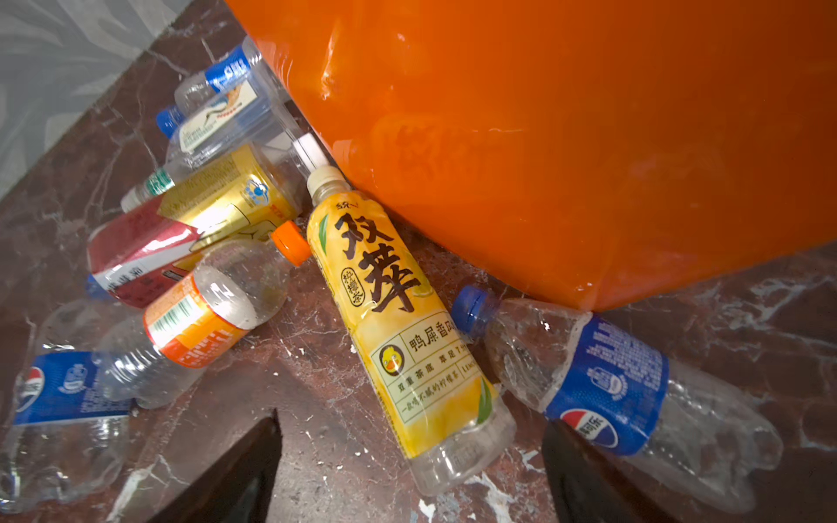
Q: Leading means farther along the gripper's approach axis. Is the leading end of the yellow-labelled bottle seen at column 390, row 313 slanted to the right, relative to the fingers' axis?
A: no
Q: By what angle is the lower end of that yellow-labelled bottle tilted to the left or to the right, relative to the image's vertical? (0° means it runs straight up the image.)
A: right by 26°
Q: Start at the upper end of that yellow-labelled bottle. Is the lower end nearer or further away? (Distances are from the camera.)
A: nearer
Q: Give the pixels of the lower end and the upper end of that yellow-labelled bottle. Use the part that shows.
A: column 469, row 477 and column 319, row 168
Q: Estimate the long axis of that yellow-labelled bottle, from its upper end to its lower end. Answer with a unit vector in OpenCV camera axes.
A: x=0.48, y=0.80, z=-0.36
